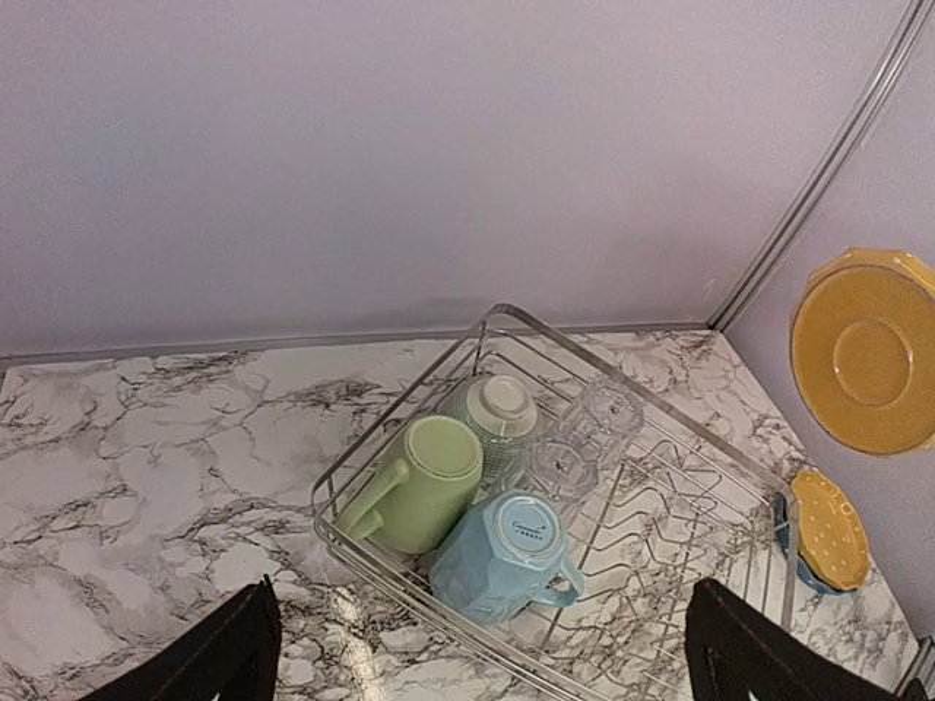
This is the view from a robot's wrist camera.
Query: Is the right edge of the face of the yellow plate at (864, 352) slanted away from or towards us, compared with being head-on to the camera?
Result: towards
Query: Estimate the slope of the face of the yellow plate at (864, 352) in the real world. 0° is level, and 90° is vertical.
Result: 87 degrees
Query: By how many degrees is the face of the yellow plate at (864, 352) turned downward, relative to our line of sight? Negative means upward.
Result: 9
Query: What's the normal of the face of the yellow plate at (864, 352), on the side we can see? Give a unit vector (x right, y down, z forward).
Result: x=-0.87, y=0.15, z=-0.46
